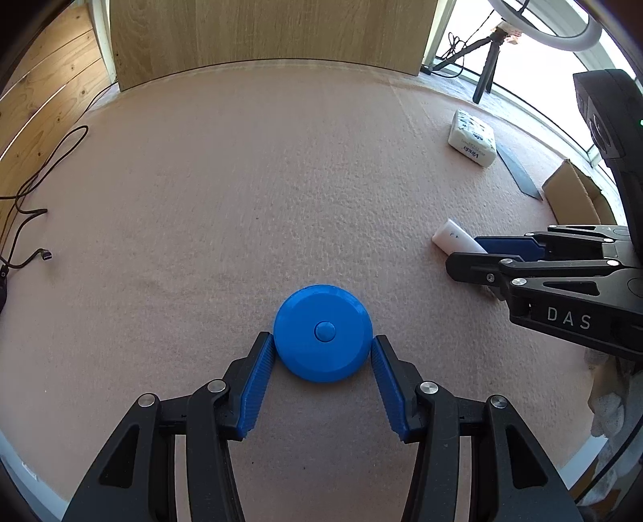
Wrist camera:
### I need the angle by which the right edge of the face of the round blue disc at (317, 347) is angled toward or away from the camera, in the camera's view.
Away from the camera by 4°

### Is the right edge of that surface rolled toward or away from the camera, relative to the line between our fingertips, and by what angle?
Away from the camera by 4°

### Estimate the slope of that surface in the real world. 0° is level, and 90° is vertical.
2°

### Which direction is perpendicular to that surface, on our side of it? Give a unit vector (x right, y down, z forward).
x=0.09, y=-0.40, z=-0.91

